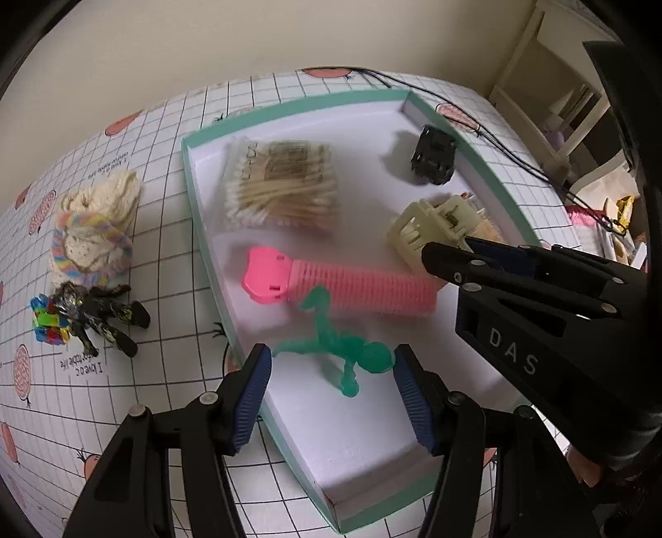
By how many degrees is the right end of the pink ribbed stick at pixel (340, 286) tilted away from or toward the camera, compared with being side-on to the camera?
away by 8°
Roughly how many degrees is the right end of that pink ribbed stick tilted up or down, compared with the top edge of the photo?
down by 9°
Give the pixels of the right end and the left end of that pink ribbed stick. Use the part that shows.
(436, 301) and (243, 271)
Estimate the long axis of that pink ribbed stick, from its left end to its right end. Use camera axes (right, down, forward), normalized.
(0.98, 0.16, 0.07)
